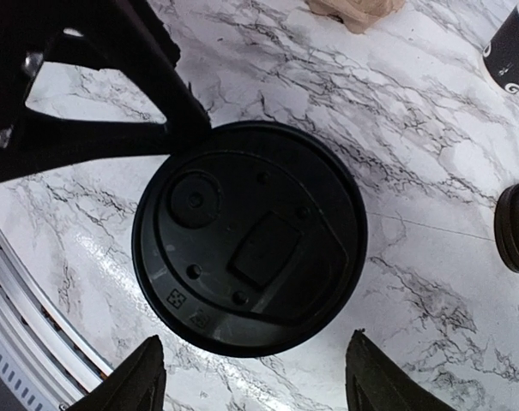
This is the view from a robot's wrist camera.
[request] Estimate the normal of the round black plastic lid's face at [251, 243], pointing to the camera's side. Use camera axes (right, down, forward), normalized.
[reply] [-0.06, -0.15, -0.99]
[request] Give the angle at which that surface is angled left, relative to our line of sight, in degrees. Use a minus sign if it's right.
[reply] 5
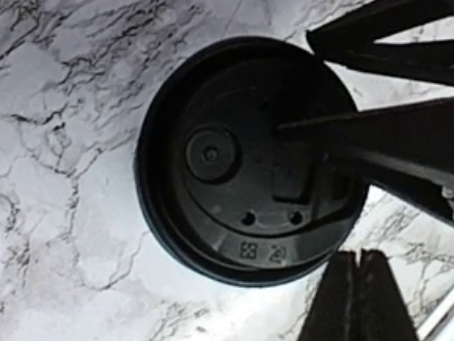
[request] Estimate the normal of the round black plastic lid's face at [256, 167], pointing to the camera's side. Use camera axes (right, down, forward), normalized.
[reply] [0.27, 0.02, -0.96]
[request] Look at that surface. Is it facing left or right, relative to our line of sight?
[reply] Right.
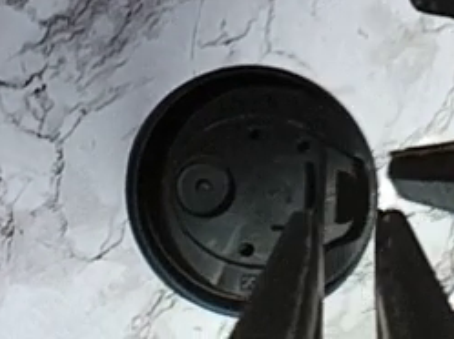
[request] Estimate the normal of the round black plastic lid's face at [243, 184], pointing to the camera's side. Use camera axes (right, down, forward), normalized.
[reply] [0.14, 0.08, -0.99]
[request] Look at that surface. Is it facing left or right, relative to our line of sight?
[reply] Right.
